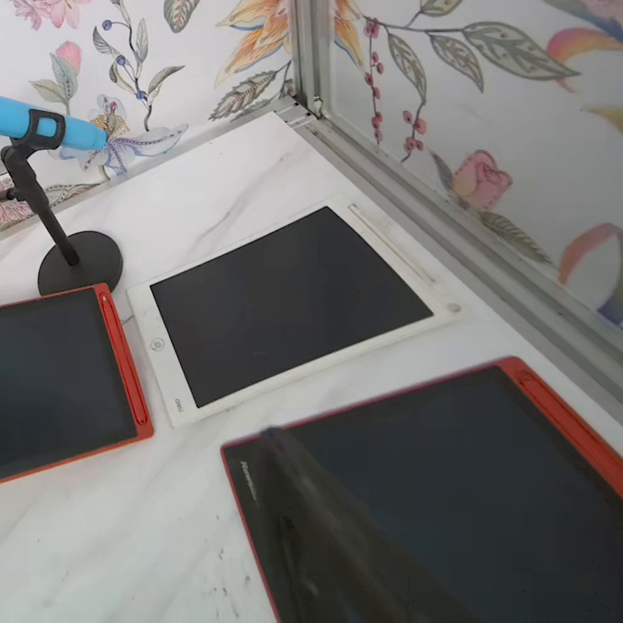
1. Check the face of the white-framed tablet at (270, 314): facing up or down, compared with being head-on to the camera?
up
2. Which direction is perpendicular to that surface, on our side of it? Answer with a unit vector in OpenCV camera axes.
[-0.01, -0.55, -0.83]
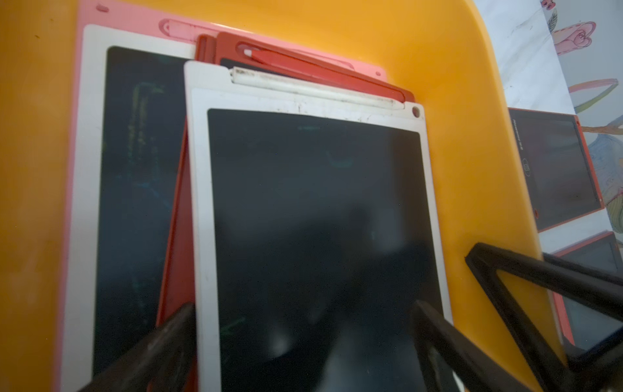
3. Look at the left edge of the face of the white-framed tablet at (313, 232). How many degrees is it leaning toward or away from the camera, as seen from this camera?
toward by 26°
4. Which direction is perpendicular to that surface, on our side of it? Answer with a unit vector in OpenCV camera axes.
[0.43, -0.11, -0.90]
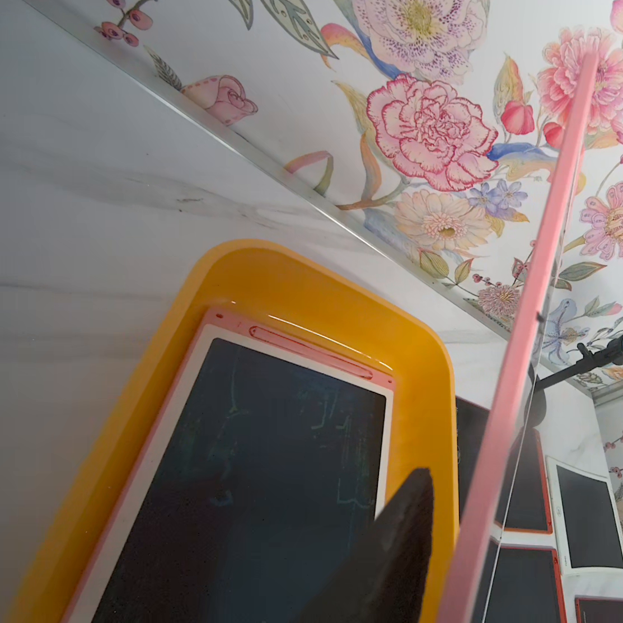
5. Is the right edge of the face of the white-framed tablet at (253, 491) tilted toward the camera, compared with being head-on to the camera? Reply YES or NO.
NO
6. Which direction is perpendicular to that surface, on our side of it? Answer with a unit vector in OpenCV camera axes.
[0.54, -0.40, -0.74]
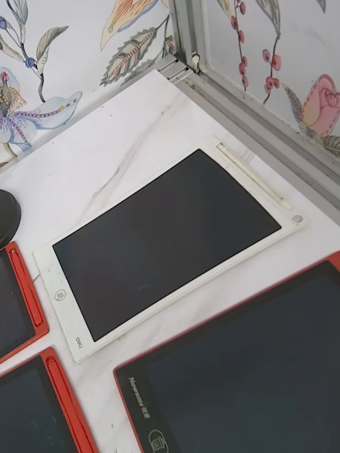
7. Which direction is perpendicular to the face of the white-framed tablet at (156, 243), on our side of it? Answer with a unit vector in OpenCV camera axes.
[-0.18, -0.62, -0.77]
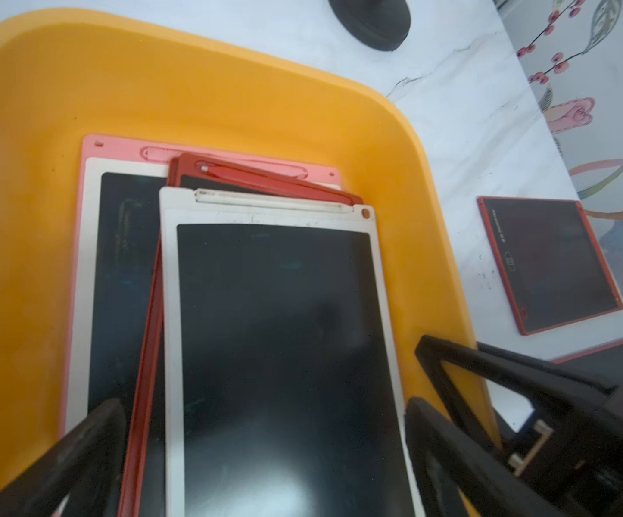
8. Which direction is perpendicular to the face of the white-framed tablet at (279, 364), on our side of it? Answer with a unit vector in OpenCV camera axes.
[0.50, -0.23, -0.84]
